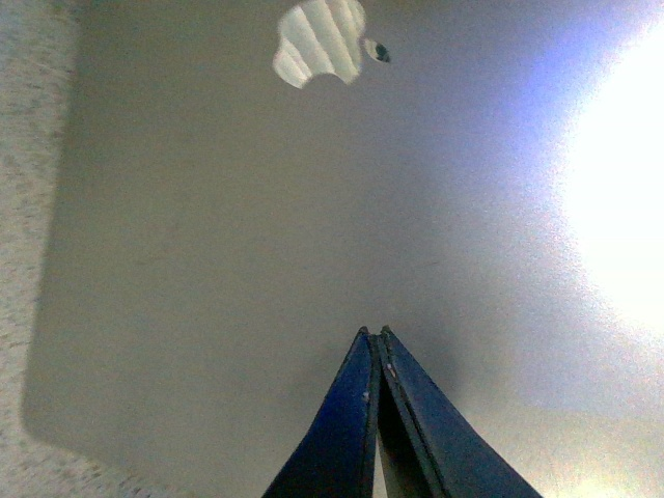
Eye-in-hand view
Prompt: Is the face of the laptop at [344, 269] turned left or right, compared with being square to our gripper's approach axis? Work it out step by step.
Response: Normal (right, down, forward): x=-0.42, y=-0.07, z=-0.90
Fingers: x=0.00, y=-0.49, z=0.87
Result: Left.

